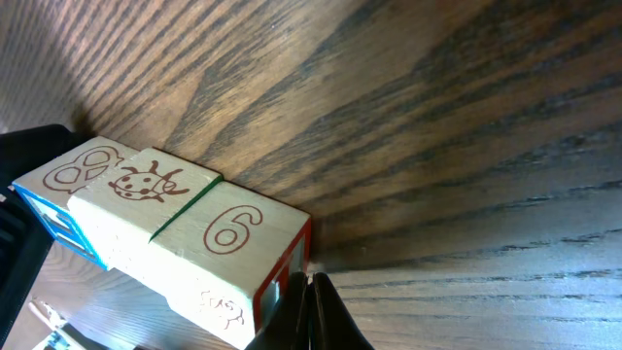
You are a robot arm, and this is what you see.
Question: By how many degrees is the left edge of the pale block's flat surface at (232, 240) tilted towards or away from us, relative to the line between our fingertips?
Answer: Towards us by 4°

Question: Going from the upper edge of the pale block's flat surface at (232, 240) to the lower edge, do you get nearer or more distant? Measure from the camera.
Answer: Nearer

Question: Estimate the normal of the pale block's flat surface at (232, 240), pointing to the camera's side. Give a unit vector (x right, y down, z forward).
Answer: [0.08, -0.77, -0.63]

